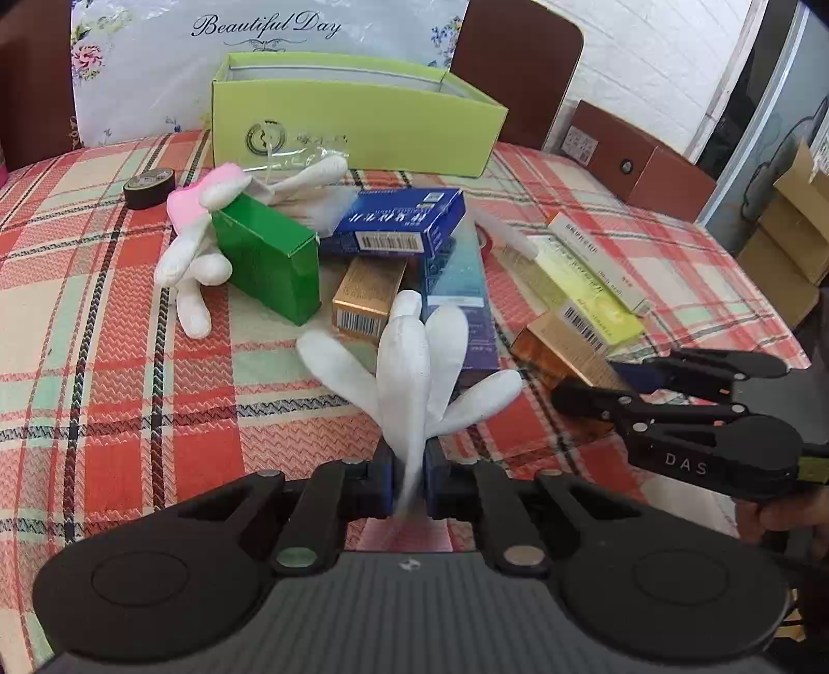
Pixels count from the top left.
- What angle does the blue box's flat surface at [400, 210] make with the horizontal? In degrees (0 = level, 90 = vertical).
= 26°
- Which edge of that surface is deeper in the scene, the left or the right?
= the left edge
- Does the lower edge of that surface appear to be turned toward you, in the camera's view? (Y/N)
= Y
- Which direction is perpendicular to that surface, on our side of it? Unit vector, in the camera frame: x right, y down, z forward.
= (-0.20, -0.69, -0.70)
